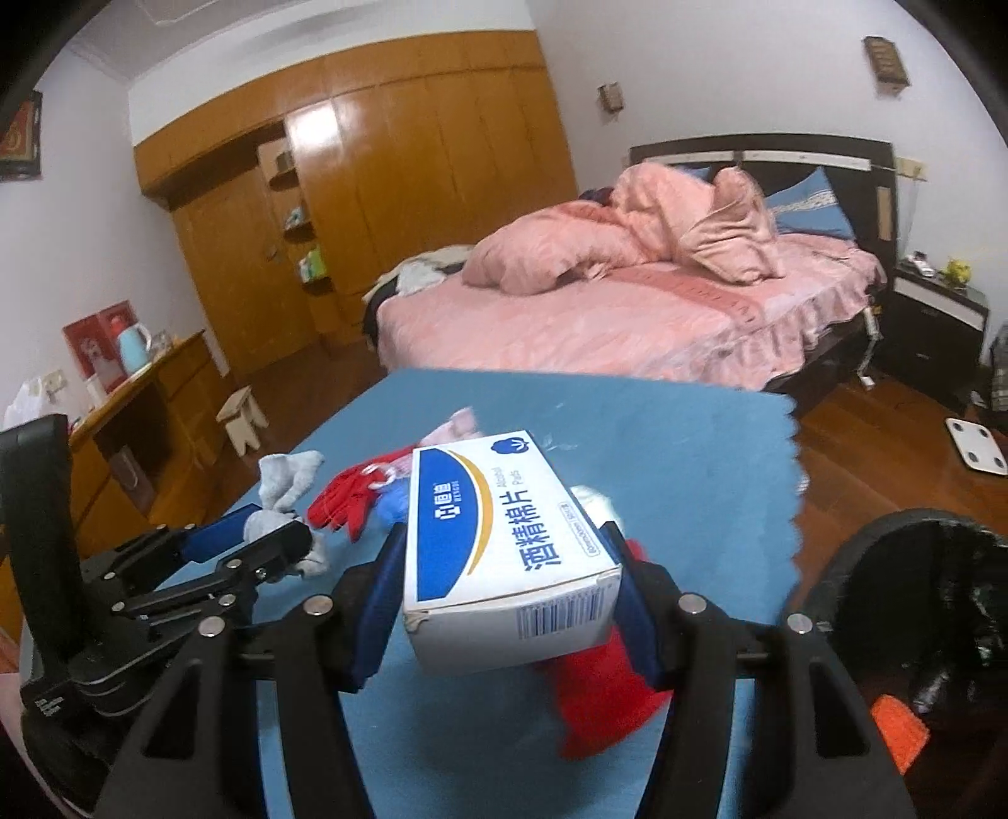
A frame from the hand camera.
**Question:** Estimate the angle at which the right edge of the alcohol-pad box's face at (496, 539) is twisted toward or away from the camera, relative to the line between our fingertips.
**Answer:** toward the camera by 5°

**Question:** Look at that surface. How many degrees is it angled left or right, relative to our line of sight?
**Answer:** left by 8°

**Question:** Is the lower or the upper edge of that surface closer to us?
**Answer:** the lower edge

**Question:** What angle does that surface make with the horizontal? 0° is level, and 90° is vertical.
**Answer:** 11°

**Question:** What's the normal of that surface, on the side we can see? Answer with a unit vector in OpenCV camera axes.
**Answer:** (-0.08, -0.91, -0.40)

